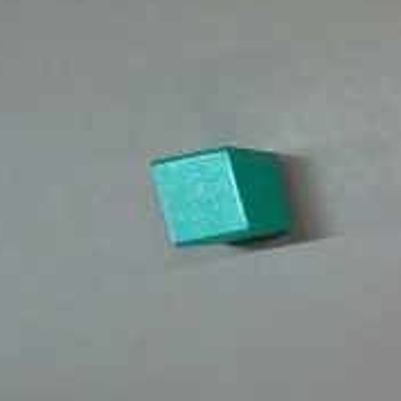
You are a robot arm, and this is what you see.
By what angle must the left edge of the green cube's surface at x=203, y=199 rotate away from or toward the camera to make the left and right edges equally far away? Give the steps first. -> Normal (right, down, forward): [-0.52, 0.02, -0.85]
Result: Turn it toward the camera by 31°
